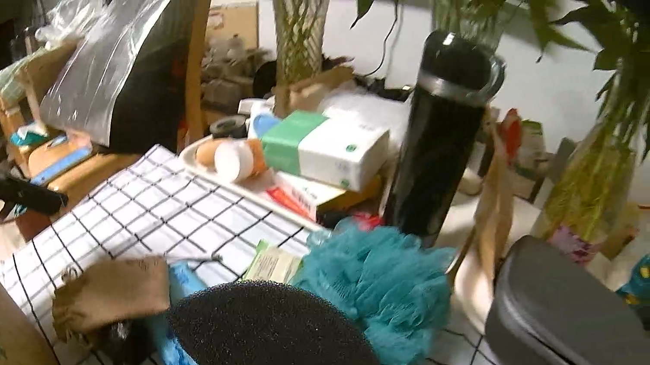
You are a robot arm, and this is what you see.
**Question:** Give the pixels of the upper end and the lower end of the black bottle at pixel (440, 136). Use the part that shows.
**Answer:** (467, 36) and (406, 237)

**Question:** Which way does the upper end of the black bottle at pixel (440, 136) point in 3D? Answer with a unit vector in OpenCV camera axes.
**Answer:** [0.08, -0.82, -0.56]

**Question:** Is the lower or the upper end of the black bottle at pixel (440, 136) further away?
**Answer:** the lower end

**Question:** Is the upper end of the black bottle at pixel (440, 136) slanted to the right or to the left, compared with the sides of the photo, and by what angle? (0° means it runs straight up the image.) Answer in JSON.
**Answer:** {"direction": "right", "degrees": 17}

